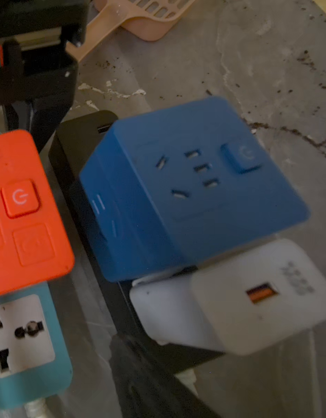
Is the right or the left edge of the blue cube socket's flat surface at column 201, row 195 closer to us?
The left edge
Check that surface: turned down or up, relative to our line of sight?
Up
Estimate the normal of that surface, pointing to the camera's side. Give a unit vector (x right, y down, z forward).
x=0.56, y=-0.35, z=-0.75
